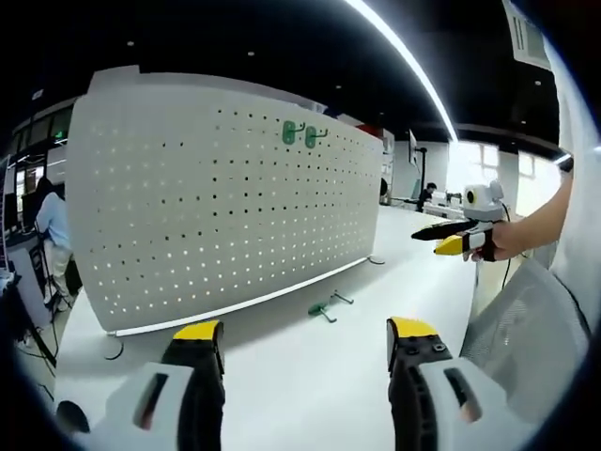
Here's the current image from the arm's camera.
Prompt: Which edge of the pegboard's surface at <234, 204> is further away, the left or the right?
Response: the right edge

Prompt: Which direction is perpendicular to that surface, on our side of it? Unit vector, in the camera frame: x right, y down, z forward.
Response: (0.63, 0.22, -0.74)

